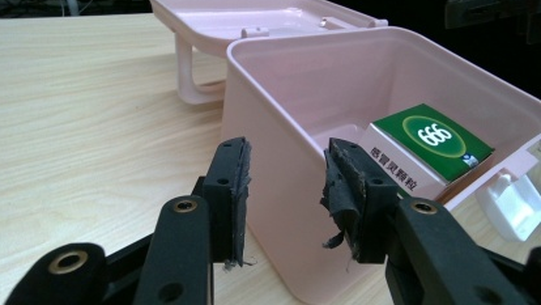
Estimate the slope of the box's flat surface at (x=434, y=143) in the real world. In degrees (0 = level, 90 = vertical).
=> 2°
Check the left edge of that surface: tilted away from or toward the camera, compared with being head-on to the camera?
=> Toward
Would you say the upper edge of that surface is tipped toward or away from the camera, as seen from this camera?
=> Away
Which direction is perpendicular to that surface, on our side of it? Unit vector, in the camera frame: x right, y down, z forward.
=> [0.17, -0.70, -0.70]
